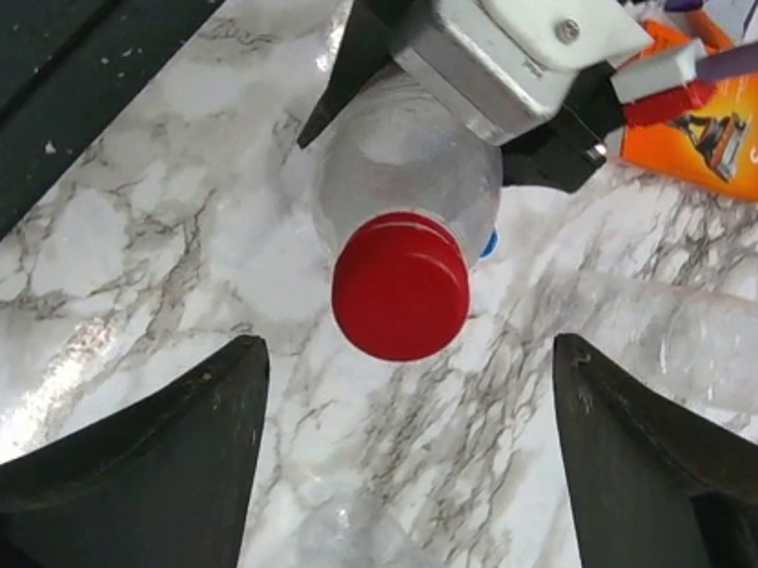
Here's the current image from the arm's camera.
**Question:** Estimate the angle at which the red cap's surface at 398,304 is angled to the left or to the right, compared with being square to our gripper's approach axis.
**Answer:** to the right by 5 degrees

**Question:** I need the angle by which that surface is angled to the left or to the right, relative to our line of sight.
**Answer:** to the right by 2 degrees

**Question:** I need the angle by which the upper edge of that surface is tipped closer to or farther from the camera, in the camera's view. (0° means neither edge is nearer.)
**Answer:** closer to the camera by 28 degrees

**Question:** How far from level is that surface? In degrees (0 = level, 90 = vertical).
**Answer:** 29 degrees

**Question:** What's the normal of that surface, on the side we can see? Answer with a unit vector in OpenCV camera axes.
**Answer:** x=0.01, y=0.45, z=-0.89

